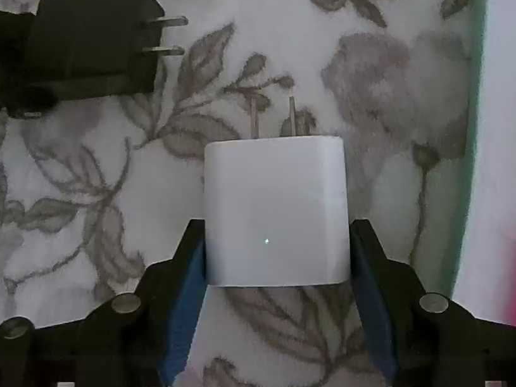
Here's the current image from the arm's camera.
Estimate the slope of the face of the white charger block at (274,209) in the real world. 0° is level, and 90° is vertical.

10 deg.

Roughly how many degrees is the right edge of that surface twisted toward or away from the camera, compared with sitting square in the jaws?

Toward the camera by 1 deg.

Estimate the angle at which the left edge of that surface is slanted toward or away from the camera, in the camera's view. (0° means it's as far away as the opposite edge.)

Away from the camera by 1 deg.

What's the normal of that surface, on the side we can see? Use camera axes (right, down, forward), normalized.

x=-0.06, y=-0.03, z=-1.00

